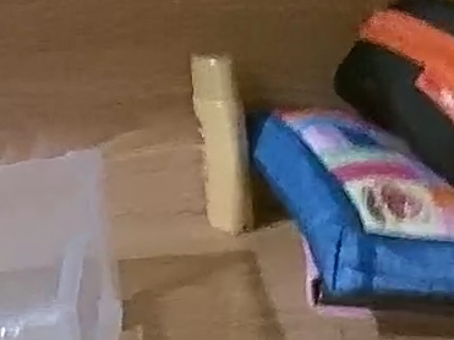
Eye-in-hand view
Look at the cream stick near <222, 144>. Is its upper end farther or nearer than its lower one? nearer
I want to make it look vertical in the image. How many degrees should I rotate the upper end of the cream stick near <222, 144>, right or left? turn it 7 degrees right
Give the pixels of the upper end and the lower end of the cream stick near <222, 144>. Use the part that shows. <209, 53> and <231, 236>
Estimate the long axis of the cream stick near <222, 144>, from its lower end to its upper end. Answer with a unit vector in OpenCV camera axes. (-0.07, -0.95, -0.31)
